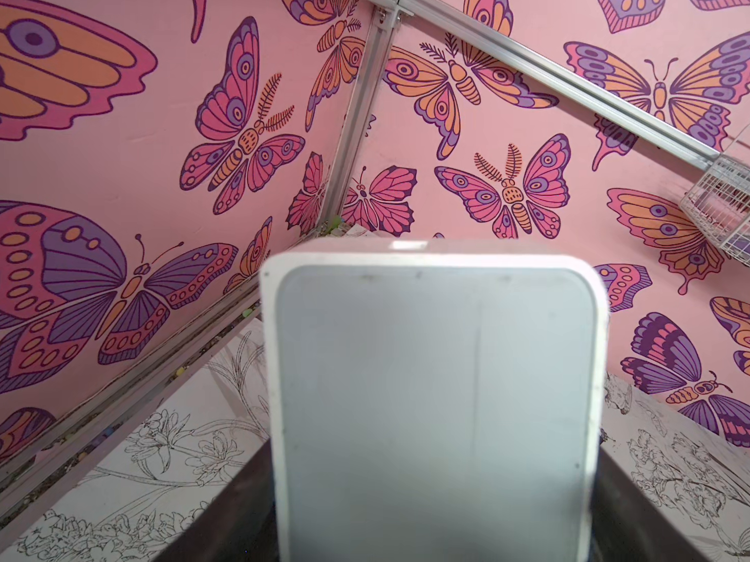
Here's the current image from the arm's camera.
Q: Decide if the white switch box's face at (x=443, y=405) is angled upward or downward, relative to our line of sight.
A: down
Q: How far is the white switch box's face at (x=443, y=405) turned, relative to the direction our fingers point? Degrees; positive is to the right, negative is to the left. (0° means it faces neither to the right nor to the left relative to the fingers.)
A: 0
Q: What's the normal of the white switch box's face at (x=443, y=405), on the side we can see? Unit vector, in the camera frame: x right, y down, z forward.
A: [-0.13, 0.27, -0.95]
